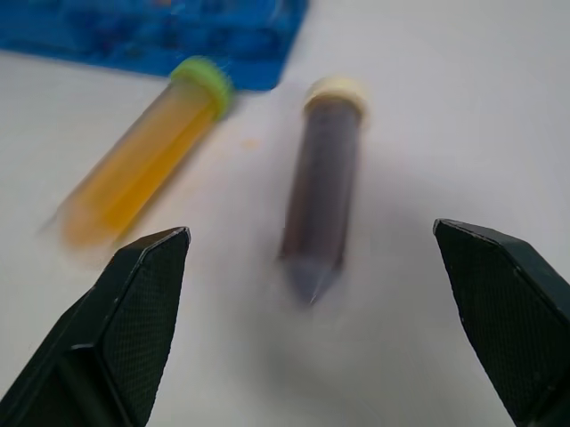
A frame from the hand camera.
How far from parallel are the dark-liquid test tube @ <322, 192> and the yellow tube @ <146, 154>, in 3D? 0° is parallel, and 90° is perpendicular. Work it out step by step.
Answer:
Ends: upper <341, 78>; lower <305, 303>
Axis, lower to upper (right, down, forward): (0.18, -0.86, 0.48)
Other ends: upper <217, 69>; lower <71, 246>
Other axis, lower to upper: (0.45, -0.80, 0.39)
Result: 17°
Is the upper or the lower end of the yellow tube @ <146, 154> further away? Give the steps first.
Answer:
Ends: upper <217, 69>; lower <71, 246>
Axis, lower to upper (right, down, forward): (0.45, -0.80, 0.39)
Result: Upper
